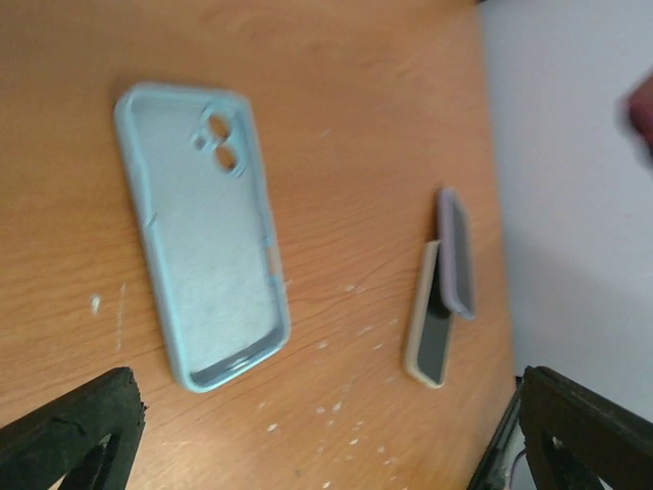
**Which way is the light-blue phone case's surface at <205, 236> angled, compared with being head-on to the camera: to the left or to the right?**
right

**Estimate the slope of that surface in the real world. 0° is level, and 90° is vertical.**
1°

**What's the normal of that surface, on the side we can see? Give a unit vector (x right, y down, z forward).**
[0.78, -0.06, -0.62]

